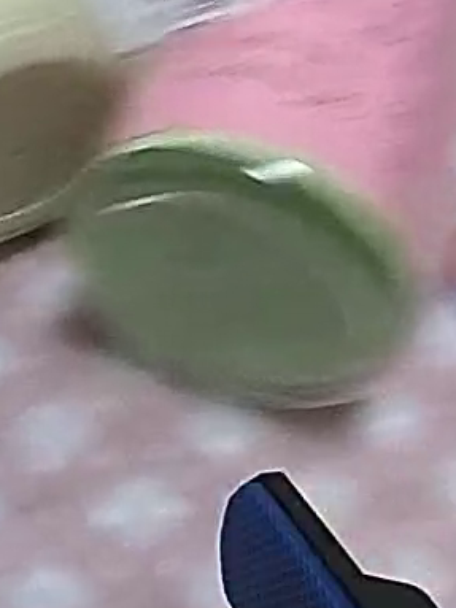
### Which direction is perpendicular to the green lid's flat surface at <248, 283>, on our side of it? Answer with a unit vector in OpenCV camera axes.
x=-0.33, y=0.75, z=-0.58

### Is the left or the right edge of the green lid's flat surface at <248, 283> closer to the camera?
Right

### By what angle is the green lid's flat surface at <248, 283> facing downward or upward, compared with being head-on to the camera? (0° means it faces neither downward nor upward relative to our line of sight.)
51 deg down

